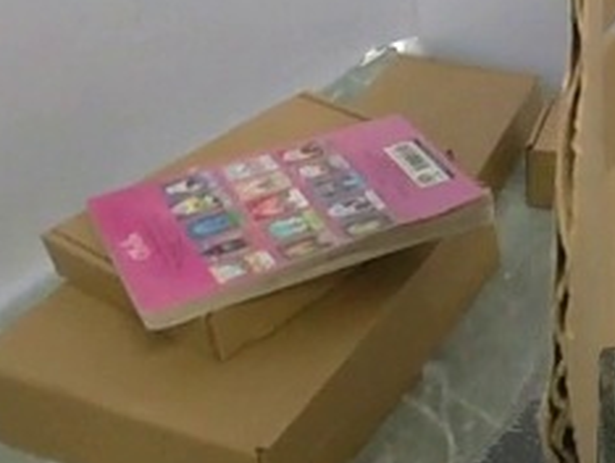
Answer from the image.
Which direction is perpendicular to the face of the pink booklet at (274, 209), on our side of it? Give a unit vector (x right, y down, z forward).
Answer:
(-0.12, -0.82, -0.56)
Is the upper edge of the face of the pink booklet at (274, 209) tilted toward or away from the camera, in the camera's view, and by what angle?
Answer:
Away by 57°
